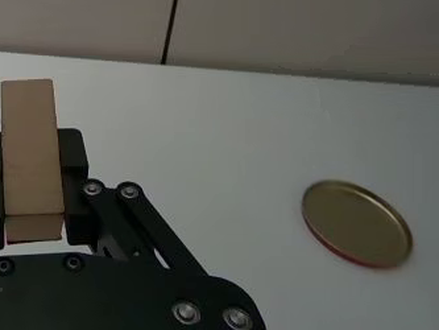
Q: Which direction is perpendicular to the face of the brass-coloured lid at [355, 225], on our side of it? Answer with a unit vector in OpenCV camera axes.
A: [0.28, -0.58, -0.76]
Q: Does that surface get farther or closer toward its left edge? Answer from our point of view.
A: Closer
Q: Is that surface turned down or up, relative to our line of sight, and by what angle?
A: 36 degrees up
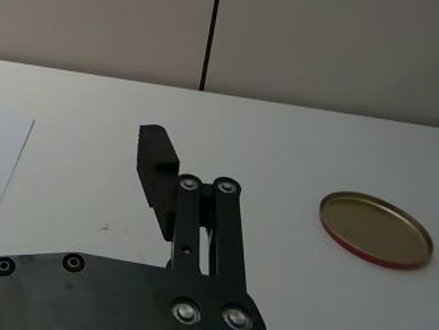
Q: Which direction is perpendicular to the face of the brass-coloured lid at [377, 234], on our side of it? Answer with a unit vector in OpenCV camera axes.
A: [0.18, -0.69, -0.71]
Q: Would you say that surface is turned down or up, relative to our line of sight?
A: Up
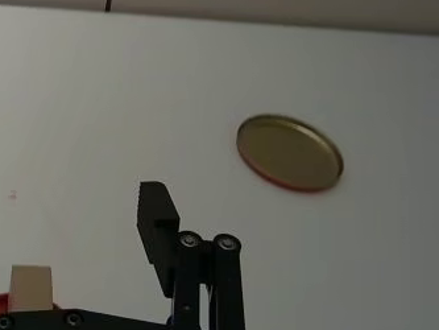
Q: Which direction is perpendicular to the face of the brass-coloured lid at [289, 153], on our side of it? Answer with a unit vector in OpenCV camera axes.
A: [0.30, -0.55, -0.78]
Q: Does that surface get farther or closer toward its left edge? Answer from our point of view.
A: Closer
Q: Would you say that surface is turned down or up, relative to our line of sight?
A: Up
